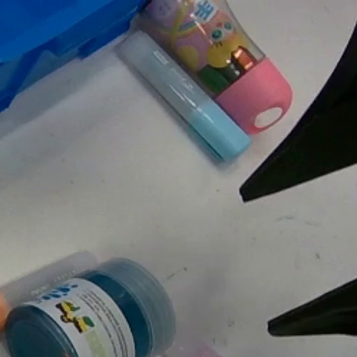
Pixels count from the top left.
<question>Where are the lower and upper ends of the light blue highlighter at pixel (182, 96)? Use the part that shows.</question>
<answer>(238, 155) and (125, 36)</answer>
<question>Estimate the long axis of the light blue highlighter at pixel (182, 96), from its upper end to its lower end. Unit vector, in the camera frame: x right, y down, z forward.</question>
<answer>(0.66, 0.75, -0.01)</answer>
